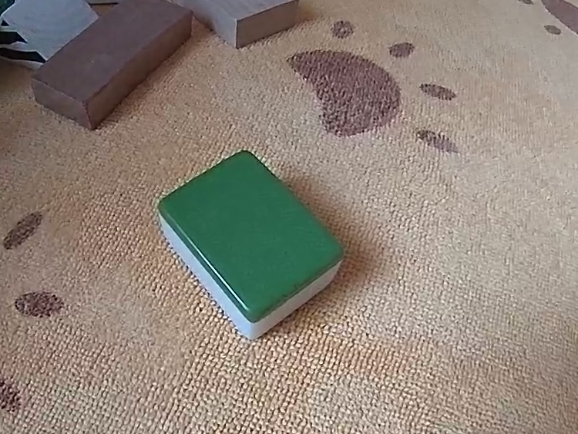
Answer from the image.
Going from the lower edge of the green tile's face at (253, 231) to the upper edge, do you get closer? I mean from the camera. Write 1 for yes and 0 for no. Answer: 0
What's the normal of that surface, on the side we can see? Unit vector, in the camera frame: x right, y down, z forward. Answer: x=0.09, y=-0.50, z=-0.86
